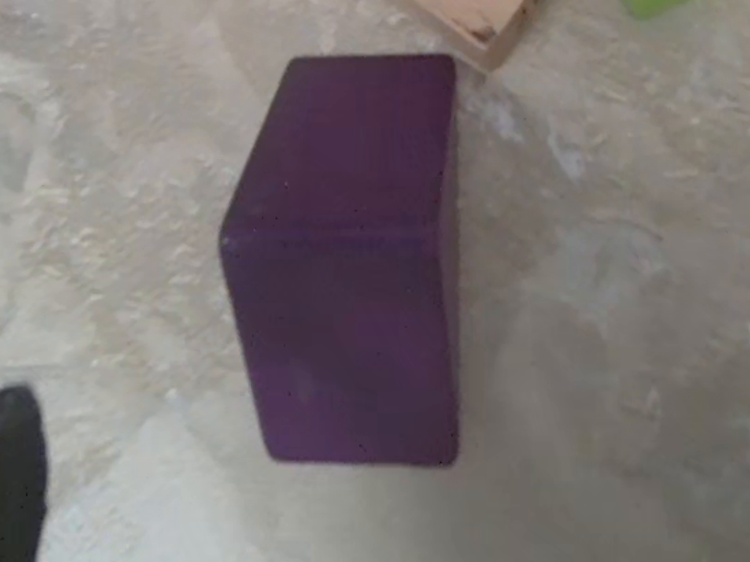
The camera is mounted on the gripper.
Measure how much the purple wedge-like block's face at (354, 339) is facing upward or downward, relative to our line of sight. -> 48° downward.
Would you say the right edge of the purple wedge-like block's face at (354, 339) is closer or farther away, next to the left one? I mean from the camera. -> Closer.
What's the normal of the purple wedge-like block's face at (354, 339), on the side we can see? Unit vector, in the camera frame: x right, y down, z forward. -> (-0.14, 0.70, -0.70)
